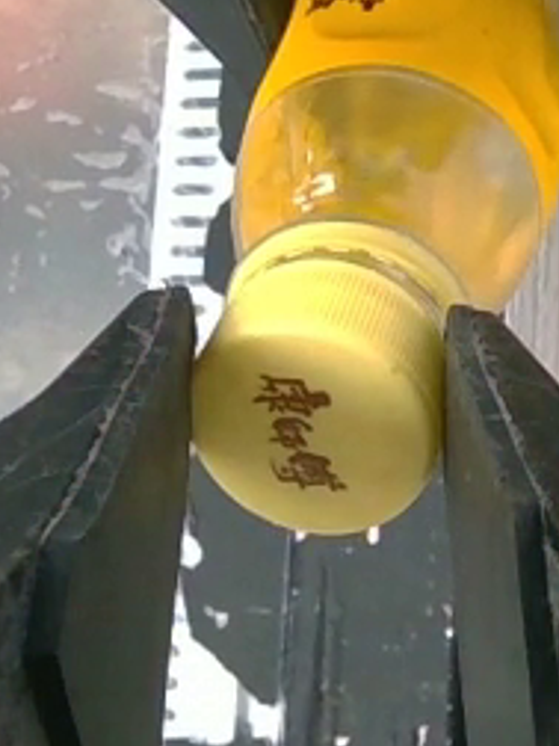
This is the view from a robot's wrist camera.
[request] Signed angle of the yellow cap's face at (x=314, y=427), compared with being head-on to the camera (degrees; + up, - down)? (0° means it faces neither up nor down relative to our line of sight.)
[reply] -42
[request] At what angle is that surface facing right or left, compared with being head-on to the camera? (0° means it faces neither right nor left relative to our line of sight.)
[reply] 13° left.
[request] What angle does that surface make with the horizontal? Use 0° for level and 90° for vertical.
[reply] 41°.
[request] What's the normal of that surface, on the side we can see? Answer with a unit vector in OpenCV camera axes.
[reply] [-0.19, 0.62, -0.76]
